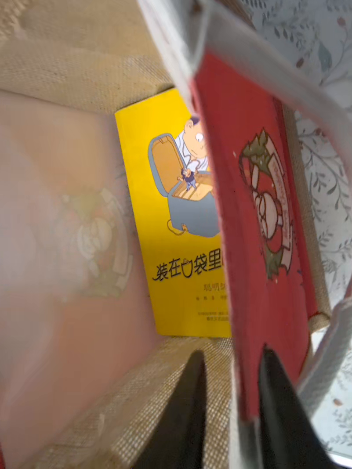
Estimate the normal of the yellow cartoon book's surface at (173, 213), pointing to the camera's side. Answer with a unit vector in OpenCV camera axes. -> x=-0.52, y=0.20, z=-0.83
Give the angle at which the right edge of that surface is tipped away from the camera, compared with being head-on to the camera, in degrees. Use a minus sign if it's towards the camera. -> -32
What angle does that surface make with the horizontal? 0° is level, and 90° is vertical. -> 5 degrees.
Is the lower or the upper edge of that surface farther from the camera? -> Lower.
